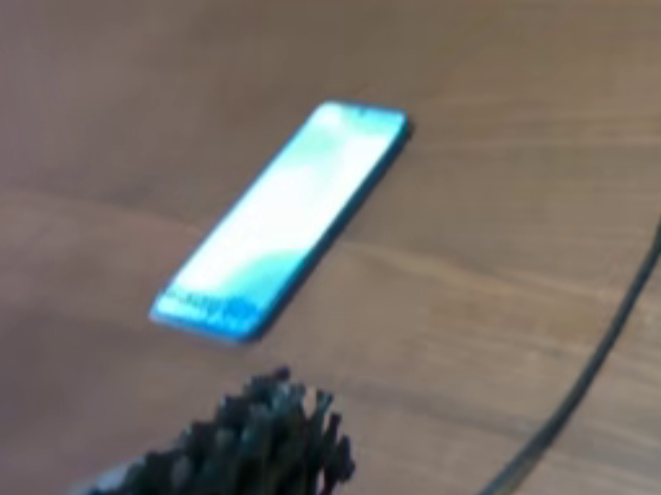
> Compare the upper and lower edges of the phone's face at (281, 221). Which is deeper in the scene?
The upper edge
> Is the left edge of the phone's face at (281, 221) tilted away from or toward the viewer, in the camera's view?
Away from the viewer
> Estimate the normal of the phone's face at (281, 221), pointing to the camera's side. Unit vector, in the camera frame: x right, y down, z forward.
x=-0.50, y=-0.58, z=-0.65
